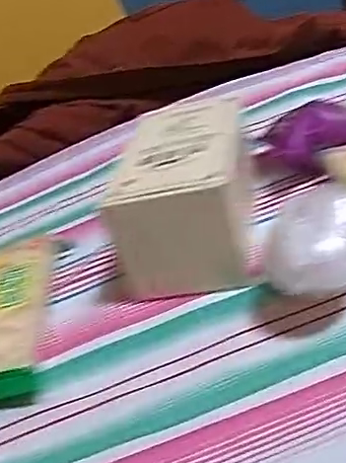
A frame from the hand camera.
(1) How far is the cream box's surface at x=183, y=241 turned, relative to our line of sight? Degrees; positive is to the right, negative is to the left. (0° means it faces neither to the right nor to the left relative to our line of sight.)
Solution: -9
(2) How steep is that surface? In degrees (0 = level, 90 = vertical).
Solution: 90 degrees
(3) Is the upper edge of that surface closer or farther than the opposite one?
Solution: Closer
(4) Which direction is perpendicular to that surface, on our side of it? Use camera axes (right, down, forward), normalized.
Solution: [-0.15, 0.53, -0.83]
